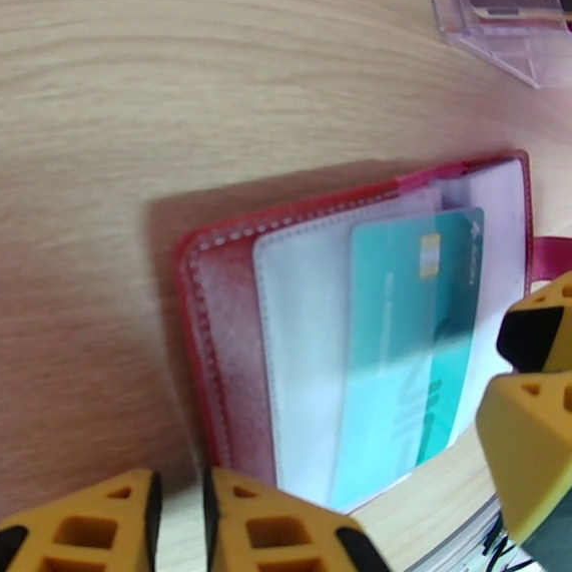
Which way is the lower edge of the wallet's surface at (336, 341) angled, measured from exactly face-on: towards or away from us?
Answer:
away from us
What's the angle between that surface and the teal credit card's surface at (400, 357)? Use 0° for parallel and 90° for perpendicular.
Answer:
1°
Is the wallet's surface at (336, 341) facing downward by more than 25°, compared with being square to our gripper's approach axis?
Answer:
nope
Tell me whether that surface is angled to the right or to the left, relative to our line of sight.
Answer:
to the right
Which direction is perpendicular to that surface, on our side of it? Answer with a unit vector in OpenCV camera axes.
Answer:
[0.48, 0.23, -0.85]
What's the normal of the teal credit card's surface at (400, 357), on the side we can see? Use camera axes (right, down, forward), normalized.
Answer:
[0.49, 0.24, -0.84]
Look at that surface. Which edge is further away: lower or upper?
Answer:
the lower edge
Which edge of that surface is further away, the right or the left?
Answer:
the right edge
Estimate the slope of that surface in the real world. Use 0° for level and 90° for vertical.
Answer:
4°
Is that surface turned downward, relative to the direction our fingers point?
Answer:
nope
